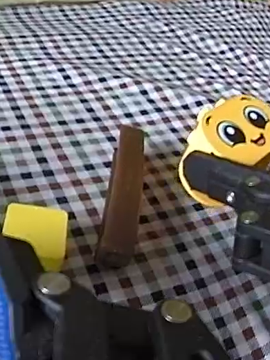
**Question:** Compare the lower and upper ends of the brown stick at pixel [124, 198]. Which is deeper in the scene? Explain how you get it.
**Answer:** Ends: lower [110, 270]; upper [132, 125]
Axis, upper to lower (right, down, forward): [-0.06, 0.67, -0.74]
Result: the upper end

